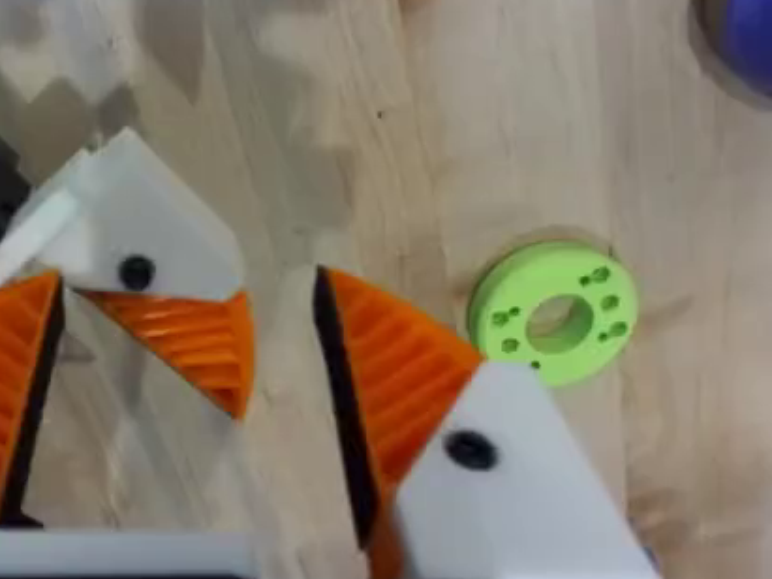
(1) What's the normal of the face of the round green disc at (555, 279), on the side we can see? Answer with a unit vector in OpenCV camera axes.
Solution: [0.28, 0.42, -0.87]
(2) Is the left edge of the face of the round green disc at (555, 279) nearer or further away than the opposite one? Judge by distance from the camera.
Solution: Nearer
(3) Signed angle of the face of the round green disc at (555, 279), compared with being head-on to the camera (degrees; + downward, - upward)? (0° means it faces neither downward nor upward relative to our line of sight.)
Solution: 27
